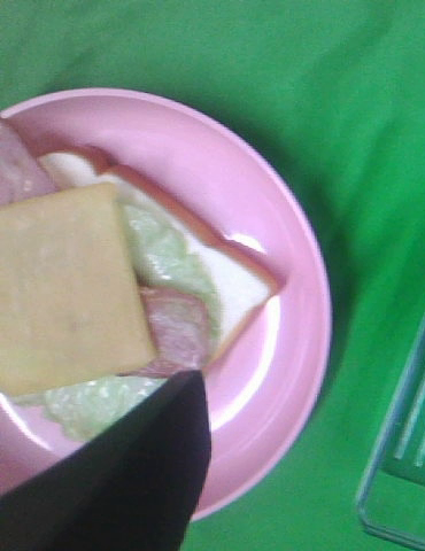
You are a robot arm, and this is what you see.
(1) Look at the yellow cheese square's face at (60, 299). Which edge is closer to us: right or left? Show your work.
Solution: Normal (right, down, forward): x=-0.35, y=0.18, z=-0.92
Result: The right edge
